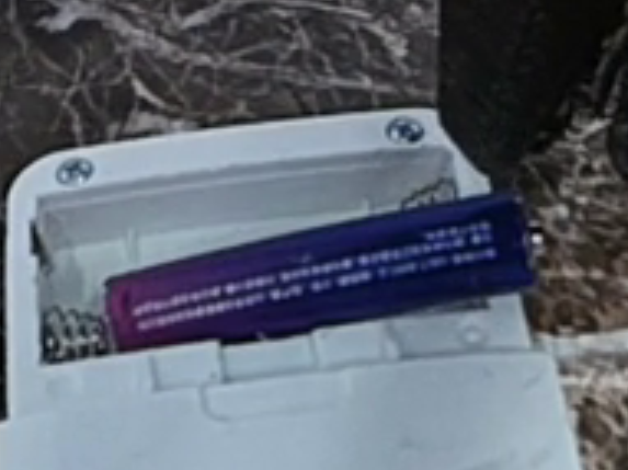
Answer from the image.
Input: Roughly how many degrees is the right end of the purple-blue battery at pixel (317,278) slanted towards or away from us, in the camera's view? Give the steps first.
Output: Ends: right (528,241); left (108,323)
Axis, left to right (right, down, forward): x=0.97, y=-0.19, z=-0.12
Result: Towards by 7°.
